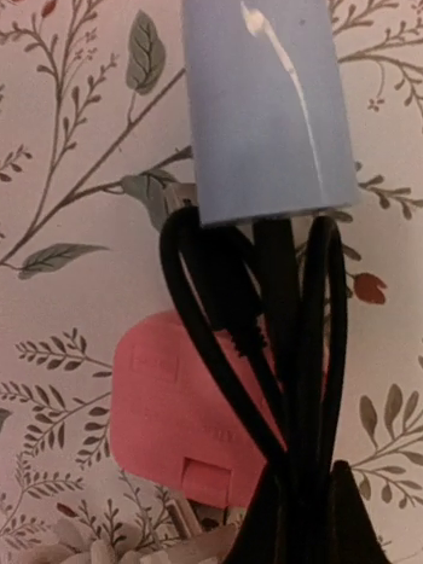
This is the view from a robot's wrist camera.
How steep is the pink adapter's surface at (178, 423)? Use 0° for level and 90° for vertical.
2 degrees
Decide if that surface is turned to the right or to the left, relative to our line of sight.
left
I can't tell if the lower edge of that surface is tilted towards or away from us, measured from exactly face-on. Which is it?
away
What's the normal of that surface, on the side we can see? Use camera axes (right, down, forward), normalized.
x=-0.30, y=0.17, z=-0.94
